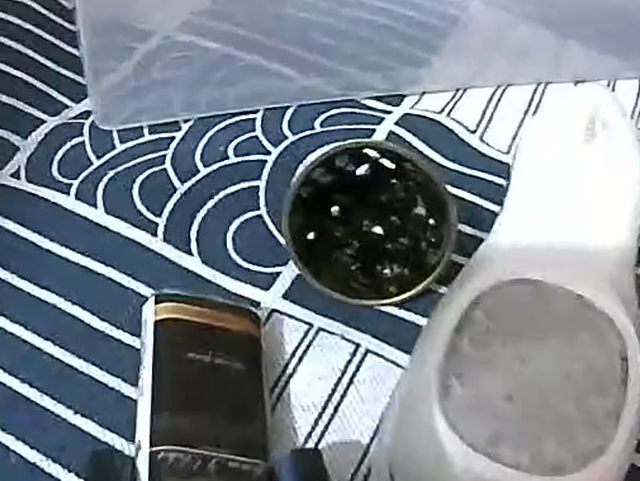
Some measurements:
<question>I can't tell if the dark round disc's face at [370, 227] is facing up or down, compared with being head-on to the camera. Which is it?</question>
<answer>down</answer>
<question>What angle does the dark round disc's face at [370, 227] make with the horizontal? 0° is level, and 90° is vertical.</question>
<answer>70°</answer>
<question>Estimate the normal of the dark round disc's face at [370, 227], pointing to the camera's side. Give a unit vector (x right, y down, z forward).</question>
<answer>[-0.03, 0.38, -0.92]</answer>
